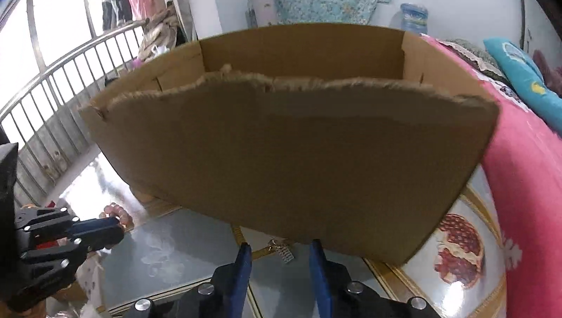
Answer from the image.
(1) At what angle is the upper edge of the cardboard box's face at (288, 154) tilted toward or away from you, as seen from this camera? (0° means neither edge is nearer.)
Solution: toward by 42°
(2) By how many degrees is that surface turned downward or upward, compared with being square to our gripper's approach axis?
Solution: down by 39°
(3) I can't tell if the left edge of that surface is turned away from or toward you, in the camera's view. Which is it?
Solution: away
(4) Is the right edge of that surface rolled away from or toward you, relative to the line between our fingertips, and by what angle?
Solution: toward by 21°
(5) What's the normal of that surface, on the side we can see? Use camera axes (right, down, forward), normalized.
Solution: [-0.35, 0.65, -0.68]
